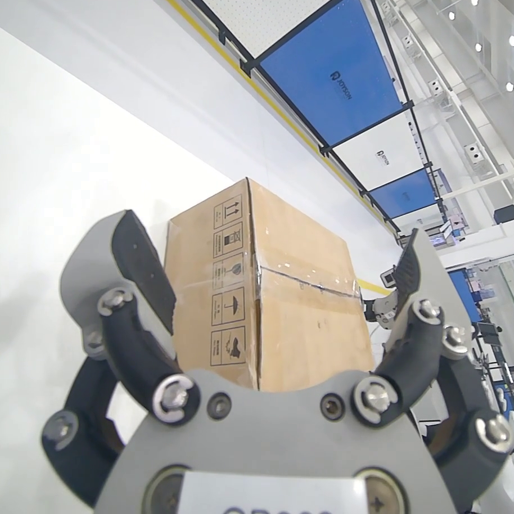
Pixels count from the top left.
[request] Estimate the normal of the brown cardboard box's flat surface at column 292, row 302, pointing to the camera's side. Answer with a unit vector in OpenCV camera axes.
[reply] (0.76, -0.24, -0.60)
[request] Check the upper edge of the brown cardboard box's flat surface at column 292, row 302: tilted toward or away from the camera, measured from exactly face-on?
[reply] Away.
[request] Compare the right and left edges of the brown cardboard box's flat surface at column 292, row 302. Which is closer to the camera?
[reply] Left.
